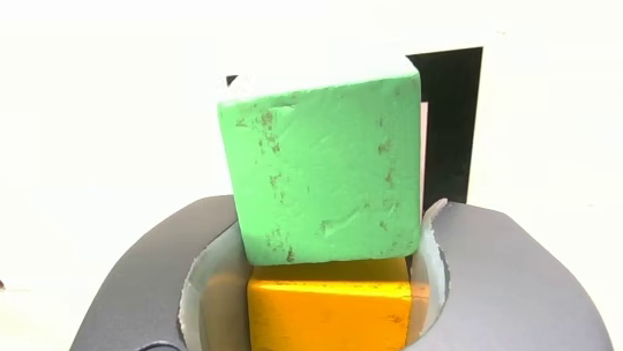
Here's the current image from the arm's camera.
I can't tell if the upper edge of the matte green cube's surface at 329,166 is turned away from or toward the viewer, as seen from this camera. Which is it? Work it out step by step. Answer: Normal (right, down, forward): [-0.05, 0.29, -0.96]
Result: toward the viewer
